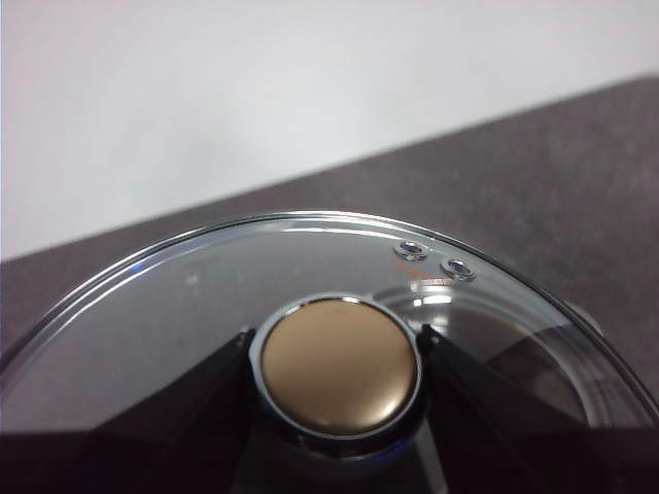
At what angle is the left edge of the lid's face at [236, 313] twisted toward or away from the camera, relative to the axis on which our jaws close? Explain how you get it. Normal (right, down, forward): (0.03, -0.60, -0.80)
Line between the fingertips: (1.00, -0.01, -0.02)
Result: 3° toward
